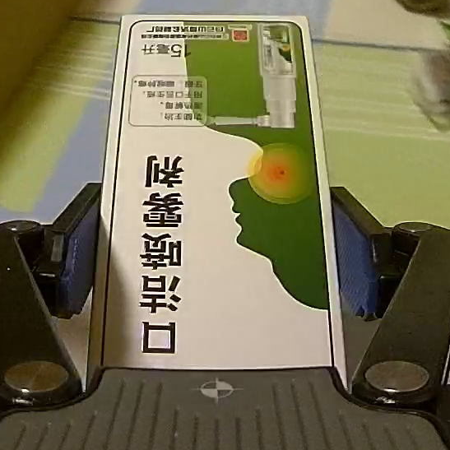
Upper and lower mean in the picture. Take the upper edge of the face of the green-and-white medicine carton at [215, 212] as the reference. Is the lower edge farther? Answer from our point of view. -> No
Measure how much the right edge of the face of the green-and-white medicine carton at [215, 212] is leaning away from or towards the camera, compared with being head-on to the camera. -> Away by 1 degree
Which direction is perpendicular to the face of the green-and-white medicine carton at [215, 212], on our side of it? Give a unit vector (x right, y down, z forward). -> x=0.03, y=-0.40, z=-0.92
